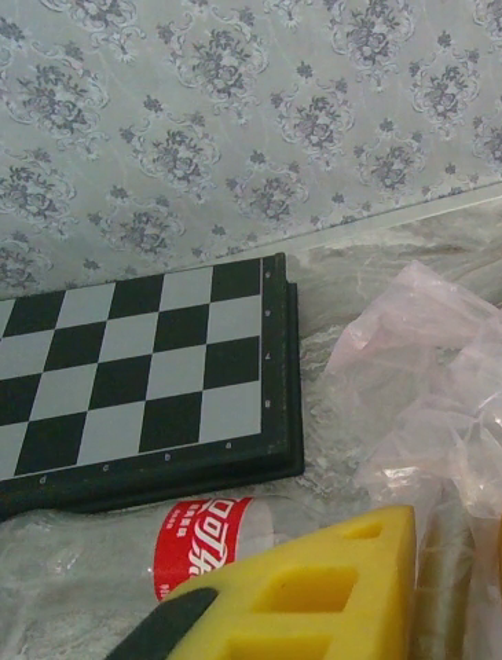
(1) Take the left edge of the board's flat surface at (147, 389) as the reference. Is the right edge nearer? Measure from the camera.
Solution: yes
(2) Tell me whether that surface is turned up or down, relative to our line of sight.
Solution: up
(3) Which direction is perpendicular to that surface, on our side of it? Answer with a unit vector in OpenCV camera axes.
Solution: (-0.32, -0.57, -0.76)
